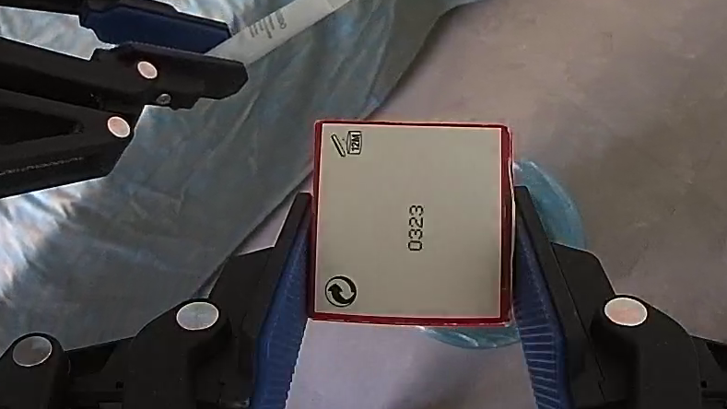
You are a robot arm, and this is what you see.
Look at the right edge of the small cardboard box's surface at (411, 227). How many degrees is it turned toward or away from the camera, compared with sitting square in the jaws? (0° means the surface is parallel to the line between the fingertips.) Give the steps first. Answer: Normal (right, down, forward): (-0.09, 0.02, -1.00)
Line between the fingertips: (1.00, 0.01, -0.08)
Result: 1 degree toward the camera
